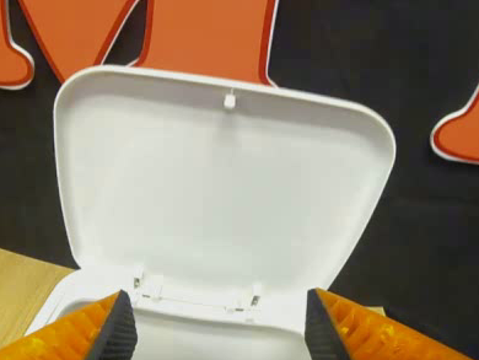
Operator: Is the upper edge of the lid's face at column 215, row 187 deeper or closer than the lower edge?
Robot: closer
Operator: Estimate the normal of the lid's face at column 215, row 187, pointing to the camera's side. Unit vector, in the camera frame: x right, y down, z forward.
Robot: [-0.07, 0.59, -0.80]
